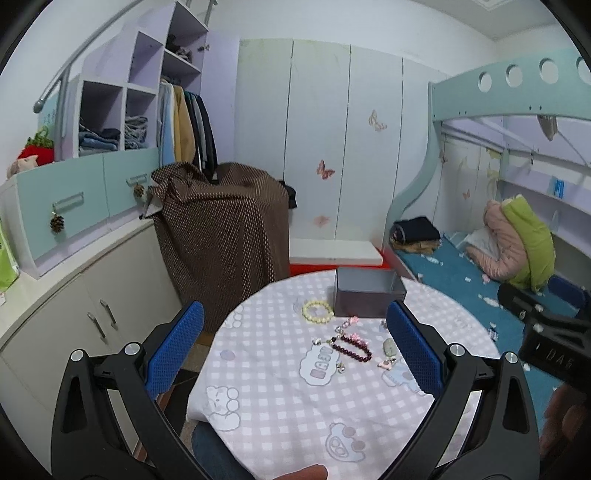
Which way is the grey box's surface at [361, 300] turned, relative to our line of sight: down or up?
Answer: down
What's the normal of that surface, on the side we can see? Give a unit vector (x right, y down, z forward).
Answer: x=-0.15, y=0.36, z=-0.92
